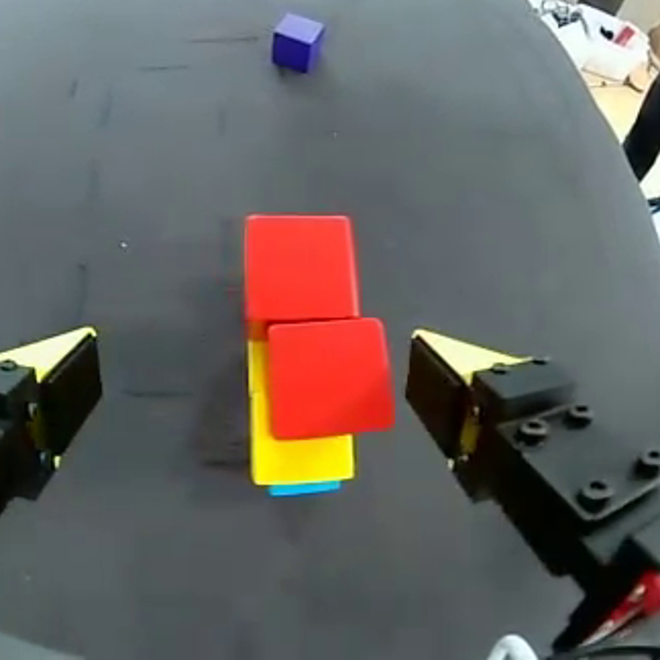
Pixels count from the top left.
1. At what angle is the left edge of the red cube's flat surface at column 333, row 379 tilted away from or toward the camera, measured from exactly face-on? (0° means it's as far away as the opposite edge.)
13° toward.
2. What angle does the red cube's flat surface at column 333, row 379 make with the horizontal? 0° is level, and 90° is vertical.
0°.
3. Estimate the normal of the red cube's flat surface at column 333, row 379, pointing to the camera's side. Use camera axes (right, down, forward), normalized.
(0.21, -0.22, -0.95)
